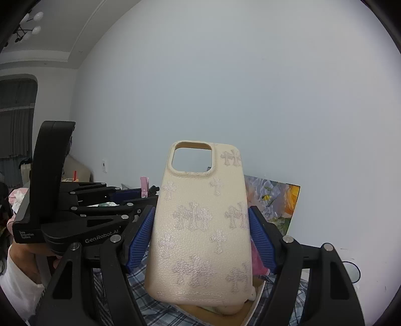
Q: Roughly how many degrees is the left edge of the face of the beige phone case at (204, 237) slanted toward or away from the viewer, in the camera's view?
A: toward by 3°
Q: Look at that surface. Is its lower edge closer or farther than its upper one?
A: closer
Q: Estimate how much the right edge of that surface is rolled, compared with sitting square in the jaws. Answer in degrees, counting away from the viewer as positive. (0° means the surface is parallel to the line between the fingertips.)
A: 2
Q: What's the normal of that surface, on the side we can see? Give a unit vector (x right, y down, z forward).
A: (0.03, -0.70, -0.71)
